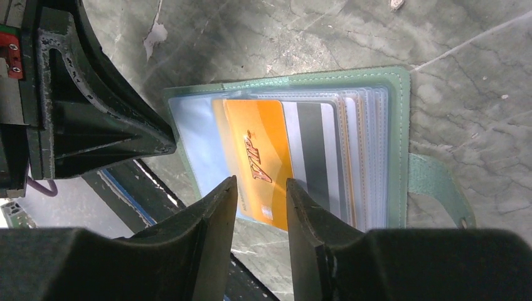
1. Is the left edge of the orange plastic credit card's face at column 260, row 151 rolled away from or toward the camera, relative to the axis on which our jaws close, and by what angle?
away from the camera by 30 degrees
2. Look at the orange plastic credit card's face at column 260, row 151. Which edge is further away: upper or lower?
the lower edge
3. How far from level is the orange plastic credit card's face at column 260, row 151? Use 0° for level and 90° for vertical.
1 degree
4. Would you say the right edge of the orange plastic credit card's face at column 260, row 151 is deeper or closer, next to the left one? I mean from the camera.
closer
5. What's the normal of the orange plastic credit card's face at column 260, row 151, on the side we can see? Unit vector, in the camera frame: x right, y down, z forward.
(-0.52, 0.41, -0.75)
